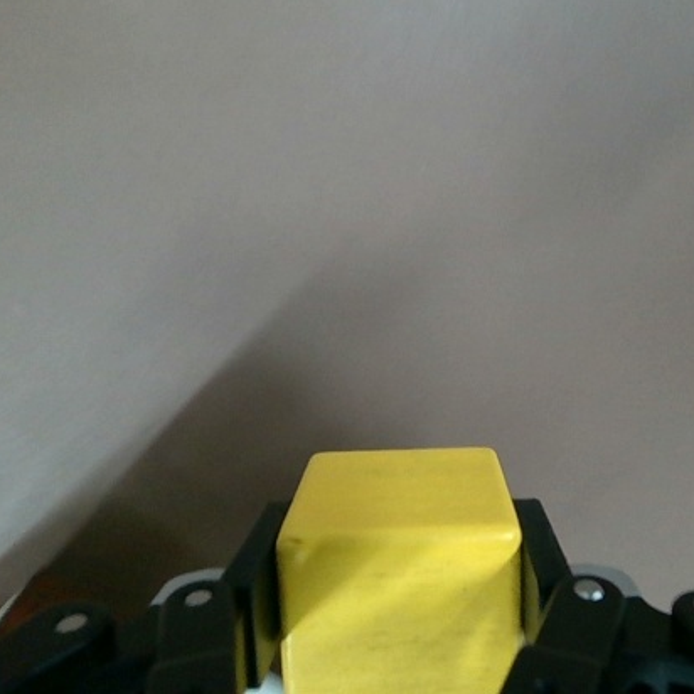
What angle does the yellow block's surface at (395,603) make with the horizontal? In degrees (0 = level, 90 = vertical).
12 degrees

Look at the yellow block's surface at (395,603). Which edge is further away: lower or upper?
lower

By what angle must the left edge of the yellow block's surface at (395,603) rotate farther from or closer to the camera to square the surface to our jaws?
turn it farther from the camera by 1 degree

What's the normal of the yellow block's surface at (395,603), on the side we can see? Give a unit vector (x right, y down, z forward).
[-0.12, 0.15, -0.98]

